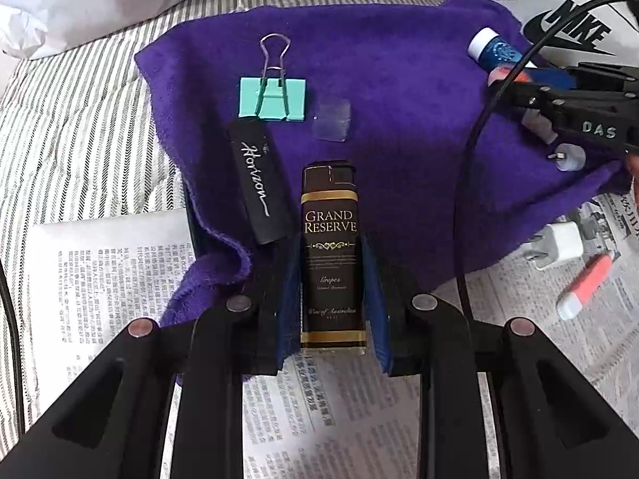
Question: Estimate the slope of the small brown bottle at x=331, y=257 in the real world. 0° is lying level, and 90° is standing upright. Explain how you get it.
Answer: Ends: upper x=327, y=161; lower x=334, y=352
Axis, lower to upper (right, down, forward): x=-0.02, y=-0.95, z=0.32
Up: x=0.13, y=-0.31, z=-0.94
Result: 1°

